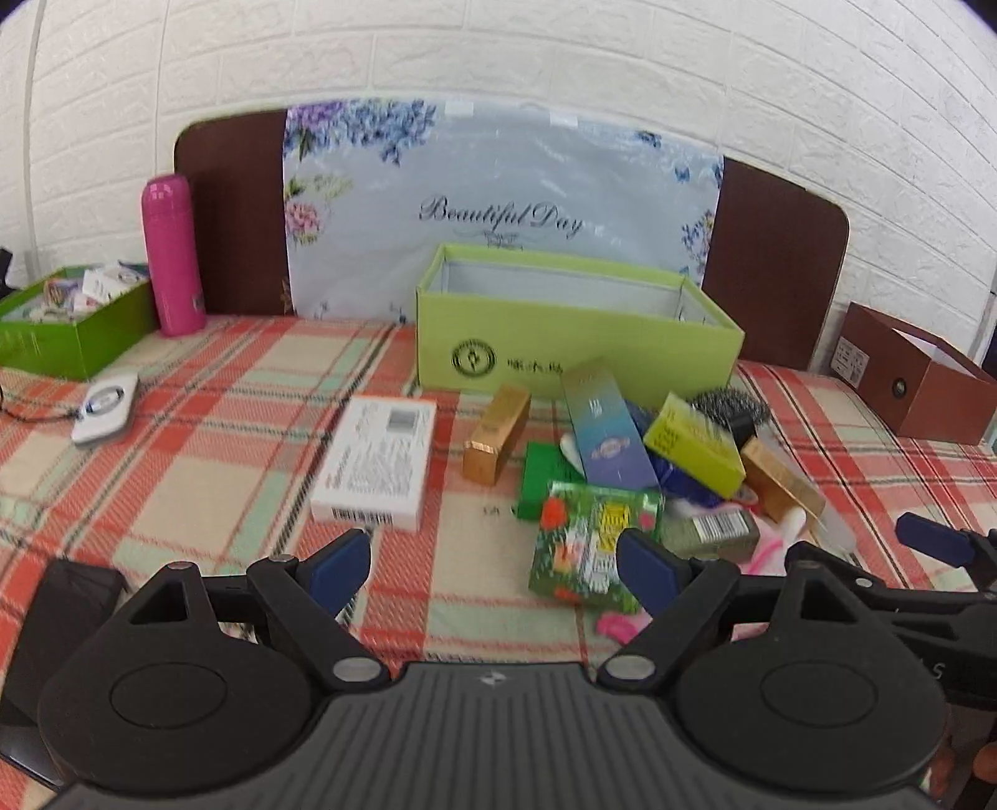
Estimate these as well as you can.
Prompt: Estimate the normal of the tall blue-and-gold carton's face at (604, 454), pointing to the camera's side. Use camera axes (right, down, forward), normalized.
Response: [-0.46, -0.72, -0.52]

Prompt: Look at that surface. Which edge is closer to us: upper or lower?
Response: The lower edge.

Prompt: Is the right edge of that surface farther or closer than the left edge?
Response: Closer.

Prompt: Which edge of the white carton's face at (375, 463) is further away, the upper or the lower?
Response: The upper edge.

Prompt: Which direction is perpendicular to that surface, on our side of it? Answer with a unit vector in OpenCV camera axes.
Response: [0.10, -0.81, -0.58]

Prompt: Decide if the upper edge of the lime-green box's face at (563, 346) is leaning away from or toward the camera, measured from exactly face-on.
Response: Toward the camera.

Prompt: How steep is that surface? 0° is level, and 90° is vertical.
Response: 89°.

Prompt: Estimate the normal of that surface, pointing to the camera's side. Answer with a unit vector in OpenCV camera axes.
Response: [-0.02, 0.57, -0.82]

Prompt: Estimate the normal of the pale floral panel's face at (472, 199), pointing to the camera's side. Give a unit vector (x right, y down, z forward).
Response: [0.01, 0.52, -0.85]

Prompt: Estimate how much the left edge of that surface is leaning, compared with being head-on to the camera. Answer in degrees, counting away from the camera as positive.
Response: 3

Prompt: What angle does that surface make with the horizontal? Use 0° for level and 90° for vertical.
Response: 88°.

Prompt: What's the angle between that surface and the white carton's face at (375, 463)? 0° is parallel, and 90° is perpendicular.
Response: 86°.

